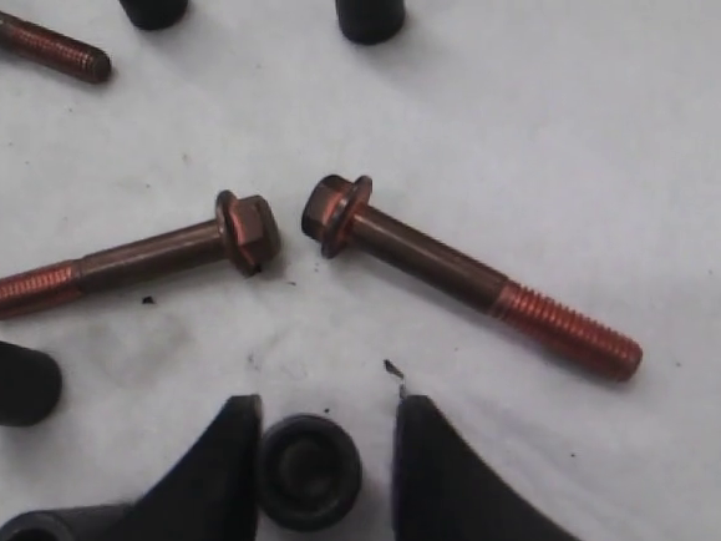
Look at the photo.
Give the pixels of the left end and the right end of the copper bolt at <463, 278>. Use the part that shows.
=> <310, 197> and <636, 369>
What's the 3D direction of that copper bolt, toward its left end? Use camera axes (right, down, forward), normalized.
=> (-0.87, -0.47, 0.14)
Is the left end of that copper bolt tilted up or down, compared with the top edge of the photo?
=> Up
